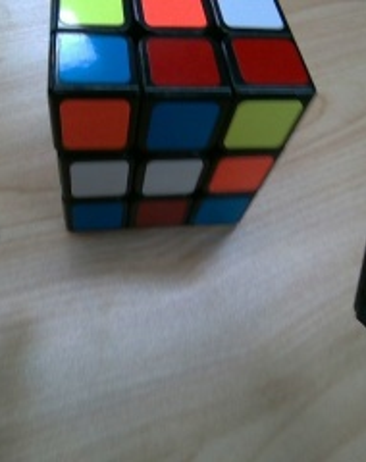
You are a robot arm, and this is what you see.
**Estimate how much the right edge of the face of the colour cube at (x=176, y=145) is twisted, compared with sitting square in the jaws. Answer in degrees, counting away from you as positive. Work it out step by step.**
Normal (right, down, forward): x=0.15, y=0.86, z=-0.48
Line between the fingertips: x=0.99, y=0.00, z=0.13
Result: 5

